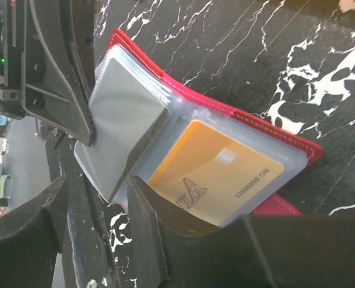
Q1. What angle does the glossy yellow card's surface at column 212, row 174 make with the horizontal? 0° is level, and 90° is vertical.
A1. 52°

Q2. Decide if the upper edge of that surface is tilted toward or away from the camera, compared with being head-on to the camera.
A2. toward the camera

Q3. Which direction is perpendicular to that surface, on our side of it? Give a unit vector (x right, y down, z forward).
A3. [-0.02, 0.39, -0.92]

